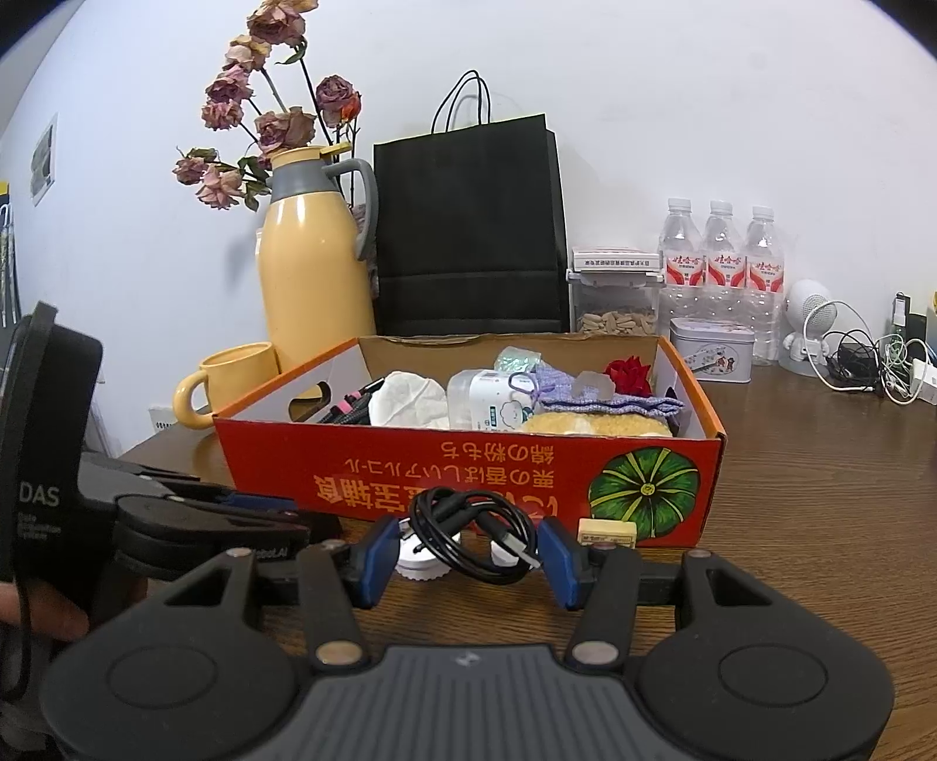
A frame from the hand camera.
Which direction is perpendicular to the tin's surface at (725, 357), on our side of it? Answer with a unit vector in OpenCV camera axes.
(-0.25, 0.27, -0.93)
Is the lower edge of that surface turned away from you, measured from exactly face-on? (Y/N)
Y
